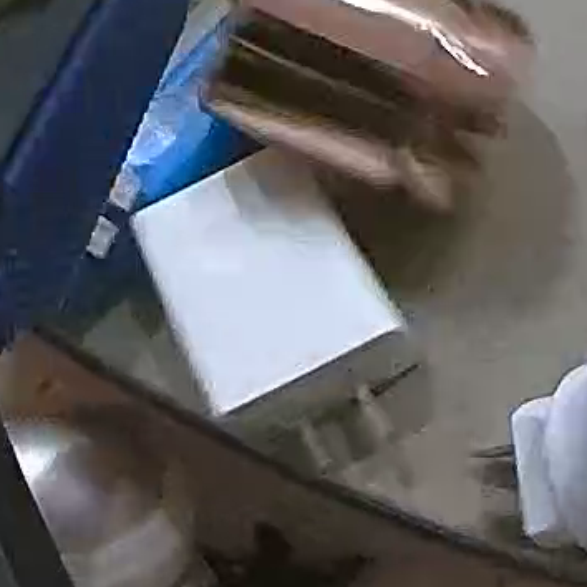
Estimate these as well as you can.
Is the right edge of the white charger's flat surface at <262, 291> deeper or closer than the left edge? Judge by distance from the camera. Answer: Closer
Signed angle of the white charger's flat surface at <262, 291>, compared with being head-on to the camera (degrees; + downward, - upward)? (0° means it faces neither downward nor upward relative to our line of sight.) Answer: -22
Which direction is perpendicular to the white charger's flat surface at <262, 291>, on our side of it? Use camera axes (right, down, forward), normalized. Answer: x=-0.30, y=-0.35, z=-0.89
